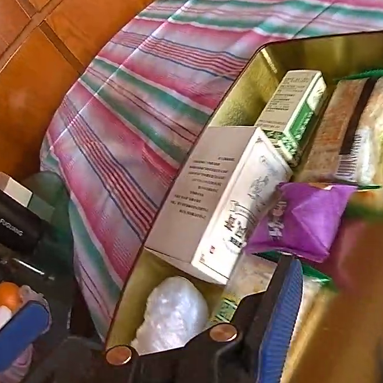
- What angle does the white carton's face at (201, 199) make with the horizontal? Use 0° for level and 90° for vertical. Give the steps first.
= Normal (right, down, forward): x=-0.61, y=-0.51, z=-0.61
Up: x=-0.61, y=-0.48, z=-0.64
Result: 3 deg
